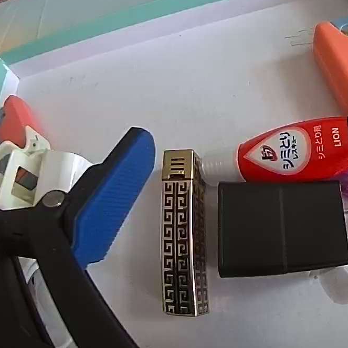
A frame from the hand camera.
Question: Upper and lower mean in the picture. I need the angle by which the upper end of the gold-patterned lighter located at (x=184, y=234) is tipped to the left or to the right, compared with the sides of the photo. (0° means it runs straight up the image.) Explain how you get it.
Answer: Ends: upper (x=184, y=149); lower (x=189, y=316)
Result: To the left by 2 degrees.

